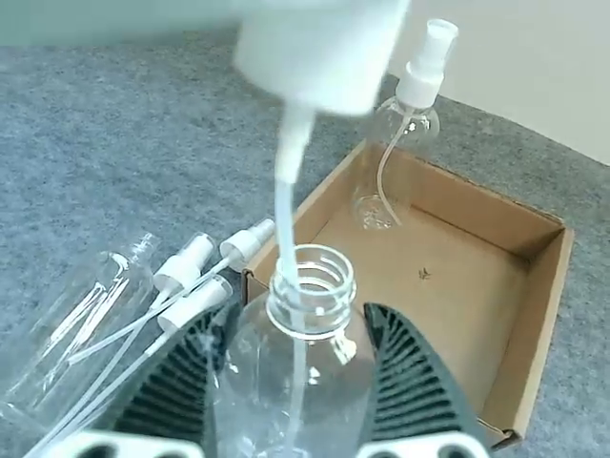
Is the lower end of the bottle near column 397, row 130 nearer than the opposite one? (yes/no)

No

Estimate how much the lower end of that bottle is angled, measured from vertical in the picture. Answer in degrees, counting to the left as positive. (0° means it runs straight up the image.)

26

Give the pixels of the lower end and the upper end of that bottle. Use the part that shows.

column 351, row 223 and column 450, row 23

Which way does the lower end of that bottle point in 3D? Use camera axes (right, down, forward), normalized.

(-0.17, 0.52, 0.84)

